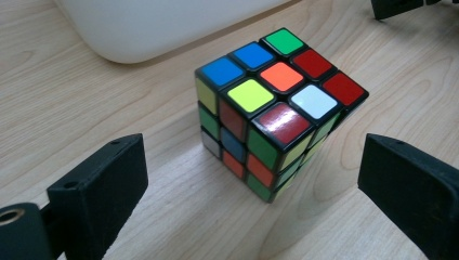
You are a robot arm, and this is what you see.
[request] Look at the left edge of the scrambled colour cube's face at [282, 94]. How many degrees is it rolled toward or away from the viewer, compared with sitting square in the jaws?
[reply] Toward by 3°
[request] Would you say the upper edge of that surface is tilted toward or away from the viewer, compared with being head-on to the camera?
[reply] Away
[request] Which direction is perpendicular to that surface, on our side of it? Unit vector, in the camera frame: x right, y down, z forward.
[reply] (0.05, -0.54, -0.84)
